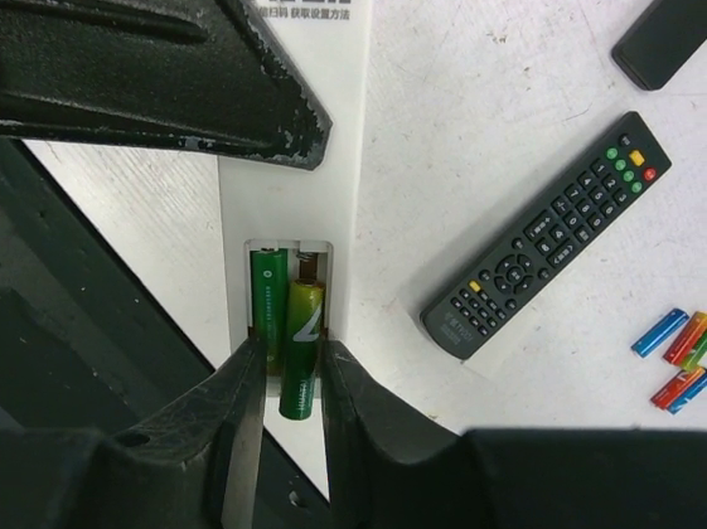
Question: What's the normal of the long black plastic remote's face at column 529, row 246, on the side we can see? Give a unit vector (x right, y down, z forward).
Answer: (0.21, 0.24, -0.95)

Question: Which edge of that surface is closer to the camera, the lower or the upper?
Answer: Upper

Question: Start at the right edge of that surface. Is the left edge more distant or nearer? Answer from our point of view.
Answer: Nearer

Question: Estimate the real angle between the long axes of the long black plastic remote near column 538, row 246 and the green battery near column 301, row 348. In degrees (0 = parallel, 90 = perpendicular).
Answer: 40°

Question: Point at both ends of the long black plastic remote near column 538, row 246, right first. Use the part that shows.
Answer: column 659, row 129 and column 438, row 344

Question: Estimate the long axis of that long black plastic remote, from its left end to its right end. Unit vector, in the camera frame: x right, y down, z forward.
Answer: (0.70, -0.72, -0.03)

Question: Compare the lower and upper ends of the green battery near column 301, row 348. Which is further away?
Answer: Lower

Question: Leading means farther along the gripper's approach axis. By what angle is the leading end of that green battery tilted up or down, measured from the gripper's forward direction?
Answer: Up by 61°

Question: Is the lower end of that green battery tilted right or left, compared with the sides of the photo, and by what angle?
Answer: Left by 5°

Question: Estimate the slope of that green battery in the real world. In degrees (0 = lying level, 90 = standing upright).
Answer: 1°

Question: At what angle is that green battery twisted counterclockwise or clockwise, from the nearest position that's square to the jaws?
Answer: Clockwise by 5°

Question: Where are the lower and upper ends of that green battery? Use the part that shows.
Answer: column 295, row 420 and column 307, row 279

